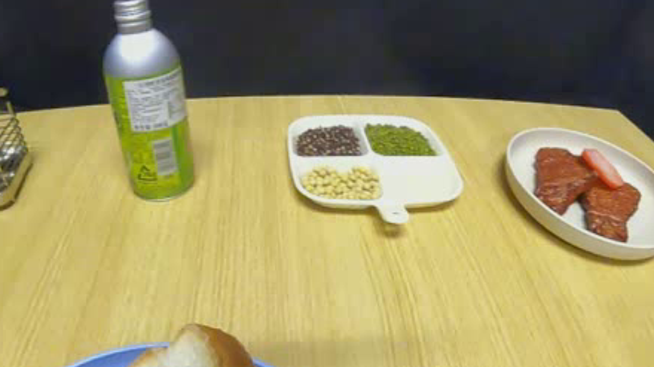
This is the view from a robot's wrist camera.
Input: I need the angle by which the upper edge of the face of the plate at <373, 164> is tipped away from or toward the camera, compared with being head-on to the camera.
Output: 55° away
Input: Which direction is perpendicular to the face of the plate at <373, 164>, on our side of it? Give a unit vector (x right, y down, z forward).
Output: x=0.05, y=-0.79, z=-0.62
